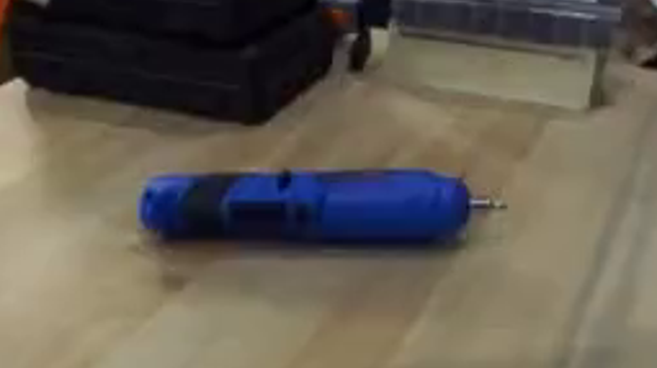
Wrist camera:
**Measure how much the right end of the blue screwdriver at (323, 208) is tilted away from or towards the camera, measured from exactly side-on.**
4° towards.

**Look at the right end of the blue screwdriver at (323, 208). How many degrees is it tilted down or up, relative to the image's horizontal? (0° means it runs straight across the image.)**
1° up.

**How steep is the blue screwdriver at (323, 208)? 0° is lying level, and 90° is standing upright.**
3°.

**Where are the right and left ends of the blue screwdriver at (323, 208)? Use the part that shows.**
(501, 205) and (140, 210)

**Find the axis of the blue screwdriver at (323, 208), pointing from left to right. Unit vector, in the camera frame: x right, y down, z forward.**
(1.00, -0.02, -0.06)

